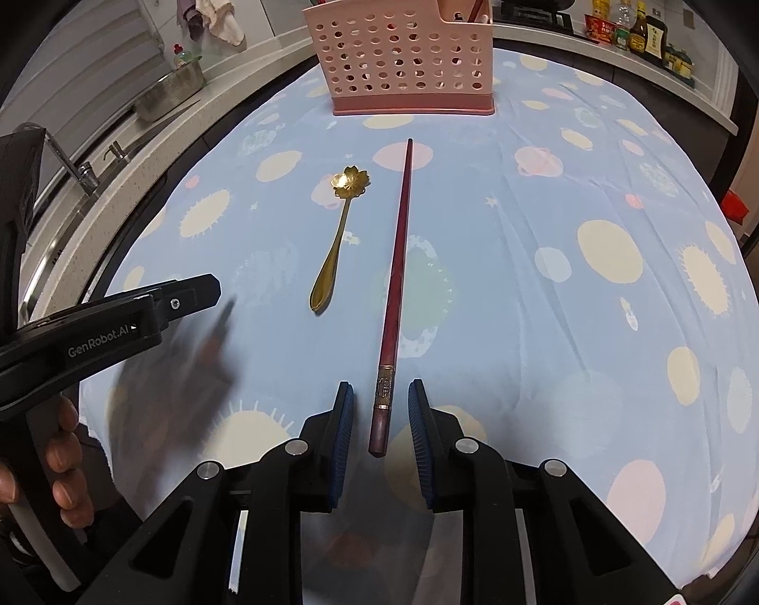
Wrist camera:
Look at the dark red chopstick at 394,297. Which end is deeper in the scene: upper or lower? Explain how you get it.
Ends: lower 376,457; upper 410,138
Axis, upper to lower (right, down, forward): [-0.12, 0.86, -0.50]
Result: upper
